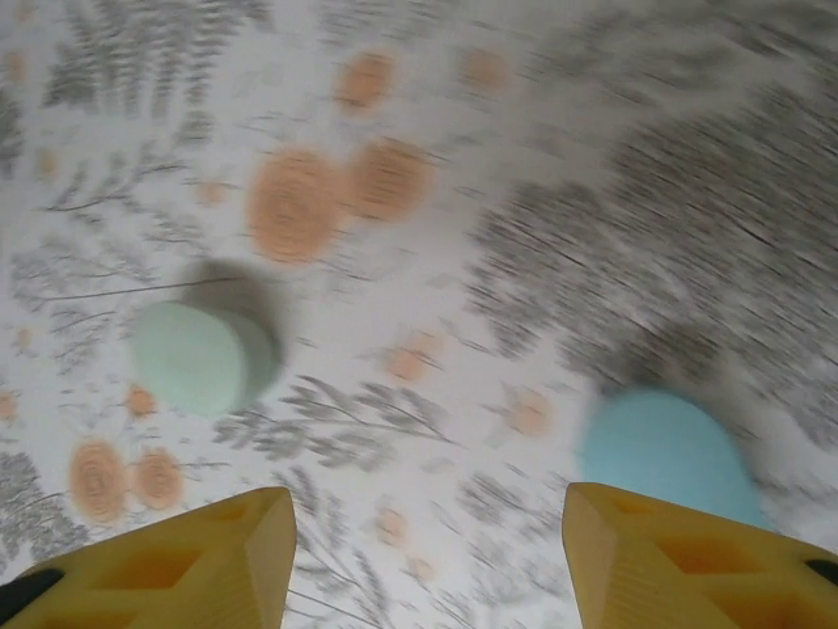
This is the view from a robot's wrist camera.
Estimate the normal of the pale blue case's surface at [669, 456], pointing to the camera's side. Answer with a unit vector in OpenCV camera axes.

[-0.37, -0.04, -0.93]

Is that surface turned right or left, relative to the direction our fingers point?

left

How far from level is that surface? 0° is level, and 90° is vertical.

3 degrees

